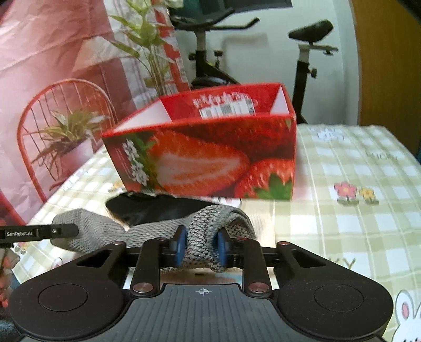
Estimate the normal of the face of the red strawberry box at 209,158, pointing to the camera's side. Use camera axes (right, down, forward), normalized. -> (-0.28, 0.57, -0.77)
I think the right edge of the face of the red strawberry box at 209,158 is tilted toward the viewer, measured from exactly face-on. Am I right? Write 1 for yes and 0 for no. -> 1
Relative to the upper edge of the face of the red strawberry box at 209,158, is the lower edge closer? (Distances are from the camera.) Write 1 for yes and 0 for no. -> 0
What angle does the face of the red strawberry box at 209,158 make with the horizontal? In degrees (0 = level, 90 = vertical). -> 89 deg.
